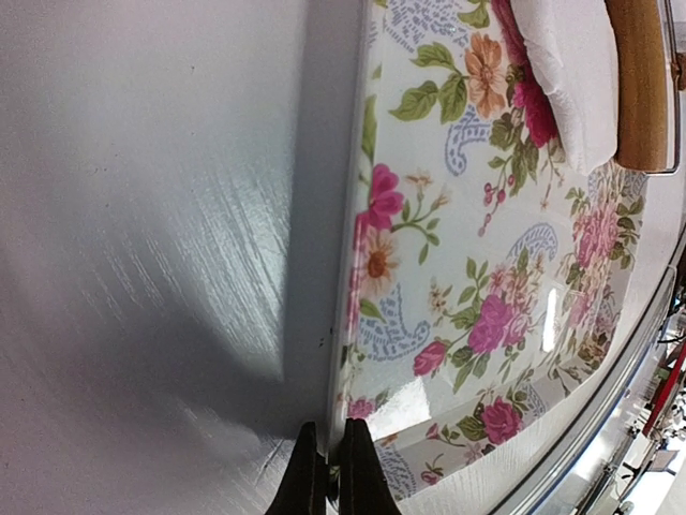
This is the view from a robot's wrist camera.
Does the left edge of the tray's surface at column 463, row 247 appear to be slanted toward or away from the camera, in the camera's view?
toward

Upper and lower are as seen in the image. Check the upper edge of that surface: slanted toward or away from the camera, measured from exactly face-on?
toward

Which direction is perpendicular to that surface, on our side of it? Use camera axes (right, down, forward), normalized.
(0.49, 0.29, -0.83)

